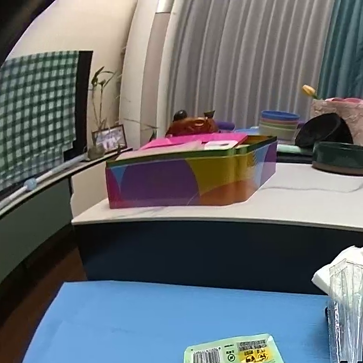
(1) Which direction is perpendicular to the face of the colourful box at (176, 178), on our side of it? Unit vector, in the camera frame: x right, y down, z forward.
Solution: x=-0.47, y=0.23, z=-0.85
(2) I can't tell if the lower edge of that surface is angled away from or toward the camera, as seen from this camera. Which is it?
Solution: Away
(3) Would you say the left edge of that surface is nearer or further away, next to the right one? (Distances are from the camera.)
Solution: Further away
